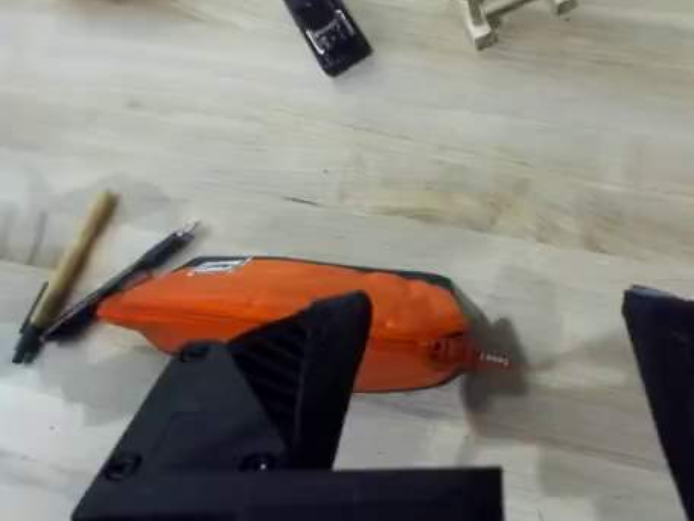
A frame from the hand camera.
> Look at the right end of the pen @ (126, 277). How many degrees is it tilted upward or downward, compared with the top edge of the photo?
upward by 38°
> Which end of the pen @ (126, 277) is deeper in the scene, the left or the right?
the left end
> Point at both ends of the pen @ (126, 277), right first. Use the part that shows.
(199, 222) and (44, 341)
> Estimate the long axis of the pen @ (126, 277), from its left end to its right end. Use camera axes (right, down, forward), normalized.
x=0.77, y=-0.60, z=-0.21
